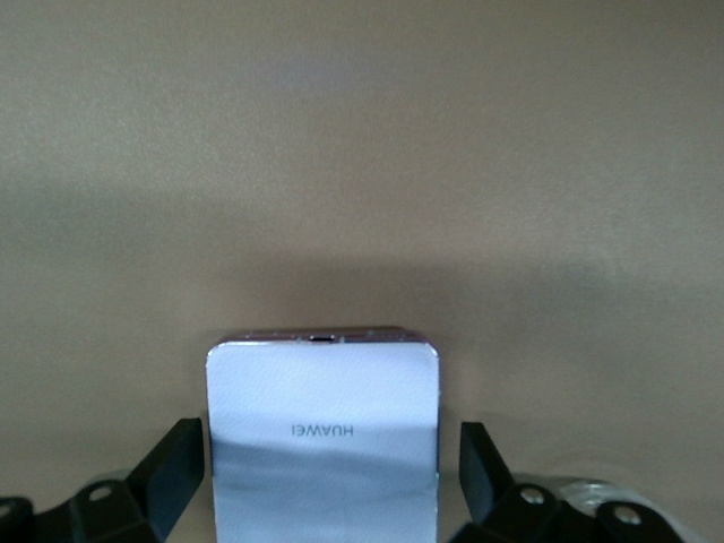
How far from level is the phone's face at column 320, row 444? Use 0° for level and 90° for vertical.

1°.

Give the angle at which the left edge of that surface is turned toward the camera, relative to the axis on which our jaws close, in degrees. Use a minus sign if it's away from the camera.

2

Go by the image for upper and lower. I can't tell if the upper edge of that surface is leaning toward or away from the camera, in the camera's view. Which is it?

Toward.

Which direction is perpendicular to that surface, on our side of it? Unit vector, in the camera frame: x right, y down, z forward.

[0.03, 0.10, -0.99]

